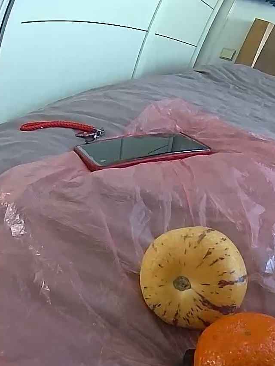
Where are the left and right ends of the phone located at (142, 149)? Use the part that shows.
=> (74, 160) and (212, 145)
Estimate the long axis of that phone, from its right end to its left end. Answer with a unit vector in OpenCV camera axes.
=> (-0.89, 0.14, -0.44)
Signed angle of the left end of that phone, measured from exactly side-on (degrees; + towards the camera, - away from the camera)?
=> 30
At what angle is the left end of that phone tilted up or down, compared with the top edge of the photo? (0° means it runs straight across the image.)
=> Down by 6 deg
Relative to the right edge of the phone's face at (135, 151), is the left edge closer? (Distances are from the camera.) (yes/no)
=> Yes
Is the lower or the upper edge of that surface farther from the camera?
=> Upper
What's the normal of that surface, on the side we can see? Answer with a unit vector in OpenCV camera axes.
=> (0.11, -0.87, -0.48)
